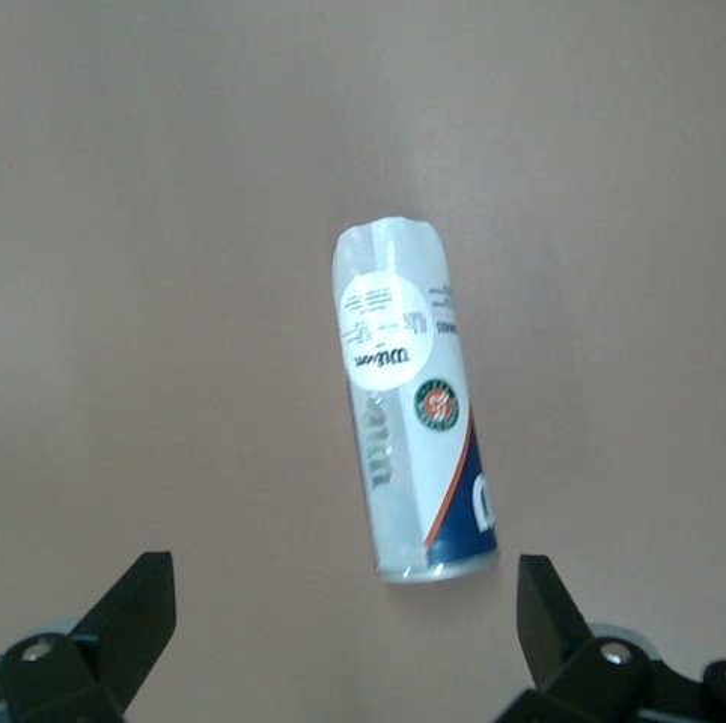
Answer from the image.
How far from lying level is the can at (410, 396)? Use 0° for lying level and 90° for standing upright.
0°
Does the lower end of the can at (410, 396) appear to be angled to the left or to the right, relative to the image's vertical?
right
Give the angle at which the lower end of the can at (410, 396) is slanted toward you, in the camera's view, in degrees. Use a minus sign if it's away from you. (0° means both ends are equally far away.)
5
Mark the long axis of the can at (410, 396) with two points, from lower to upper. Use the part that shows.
(440, 579) and (380, 219)
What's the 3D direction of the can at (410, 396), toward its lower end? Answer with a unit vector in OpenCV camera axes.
(0.15, 0.98, -0.15)
